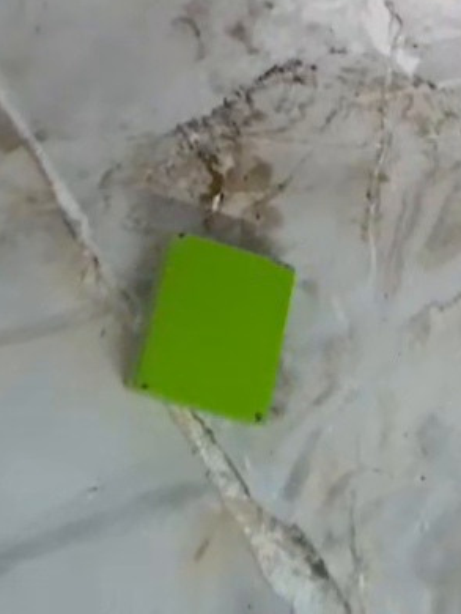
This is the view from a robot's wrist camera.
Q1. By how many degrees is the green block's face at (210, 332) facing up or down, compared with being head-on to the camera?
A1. up by 4 degrees

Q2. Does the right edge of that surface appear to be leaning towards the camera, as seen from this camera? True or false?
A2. false

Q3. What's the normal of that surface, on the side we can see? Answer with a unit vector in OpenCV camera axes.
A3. [0.20, -0.08, -0.98]

